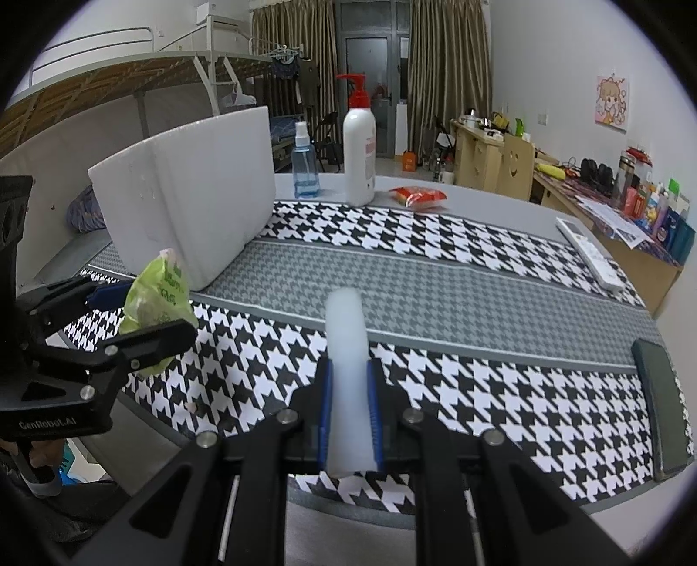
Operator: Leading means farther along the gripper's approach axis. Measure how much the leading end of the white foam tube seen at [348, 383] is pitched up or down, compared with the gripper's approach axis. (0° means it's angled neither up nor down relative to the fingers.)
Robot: 29° up.
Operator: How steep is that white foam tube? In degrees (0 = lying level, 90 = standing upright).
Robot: 2°.
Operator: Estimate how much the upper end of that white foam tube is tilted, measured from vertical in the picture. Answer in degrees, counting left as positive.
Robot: 2
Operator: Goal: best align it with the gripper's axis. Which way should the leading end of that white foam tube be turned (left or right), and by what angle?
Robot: Turn it 2° right.
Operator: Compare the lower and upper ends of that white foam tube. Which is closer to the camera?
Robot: The lower end.
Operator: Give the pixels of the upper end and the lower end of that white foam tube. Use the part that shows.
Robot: [344, 288] and [352, 476]
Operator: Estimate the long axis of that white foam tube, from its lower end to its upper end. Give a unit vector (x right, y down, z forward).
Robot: [-0.04, -0.66, 0.75]
